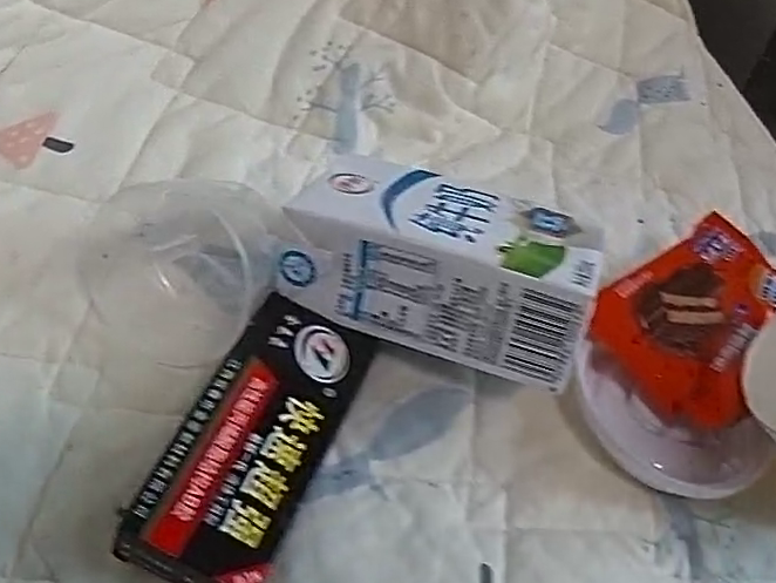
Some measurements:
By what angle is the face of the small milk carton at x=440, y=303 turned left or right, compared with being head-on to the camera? left by 18°
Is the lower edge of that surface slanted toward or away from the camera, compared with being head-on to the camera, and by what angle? away by 28°
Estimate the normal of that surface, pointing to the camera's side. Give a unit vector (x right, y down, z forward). (-0.33, 0.44, -0.84)
